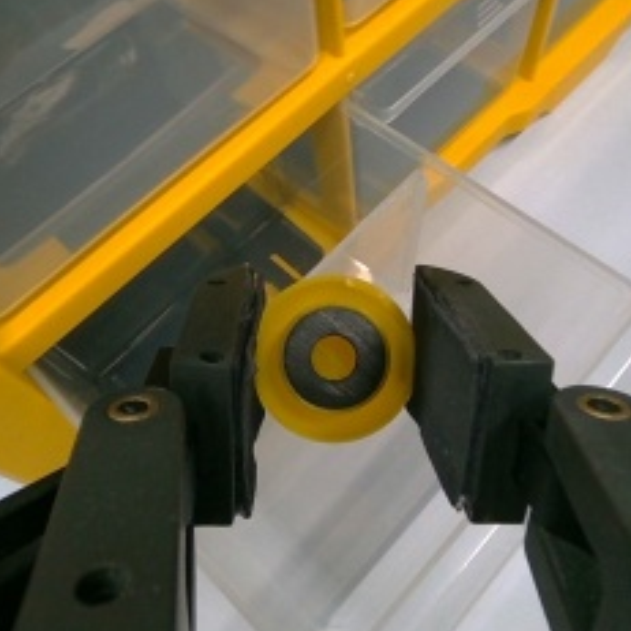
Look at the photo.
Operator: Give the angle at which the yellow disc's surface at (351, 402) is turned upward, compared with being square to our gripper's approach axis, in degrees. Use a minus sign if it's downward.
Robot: 20
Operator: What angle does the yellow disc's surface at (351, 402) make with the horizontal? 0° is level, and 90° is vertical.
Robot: 25 degrees
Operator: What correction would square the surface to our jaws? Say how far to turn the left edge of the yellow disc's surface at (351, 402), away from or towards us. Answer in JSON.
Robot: {"turn": "towards", "degrees": 4}
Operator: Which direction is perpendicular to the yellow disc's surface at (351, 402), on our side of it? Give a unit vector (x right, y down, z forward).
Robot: (-0.03, -0.04, -1.00)
